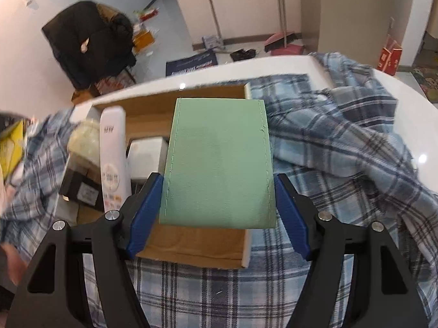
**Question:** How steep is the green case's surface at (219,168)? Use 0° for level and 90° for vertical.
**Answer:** 11 deg

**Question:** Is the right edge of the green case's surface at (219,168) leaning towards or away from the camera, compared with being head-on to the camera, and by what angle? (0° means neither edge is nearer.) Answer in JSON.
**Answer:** {"direction": "towards", "degrees": 1}

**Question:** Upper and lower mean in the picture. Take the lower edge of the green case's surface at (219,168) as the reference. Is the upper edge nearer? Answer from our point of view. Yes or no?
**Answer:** no

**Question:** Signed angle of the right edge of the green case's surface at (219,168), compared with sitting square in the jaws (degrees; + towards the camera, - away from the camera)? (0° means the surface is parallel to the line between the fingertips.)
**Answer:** 2

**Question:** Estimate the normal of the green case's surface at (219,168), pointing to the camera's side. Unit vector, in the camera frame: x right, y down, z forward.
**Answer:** x=-0.01, y=-0.37, z=-0.93

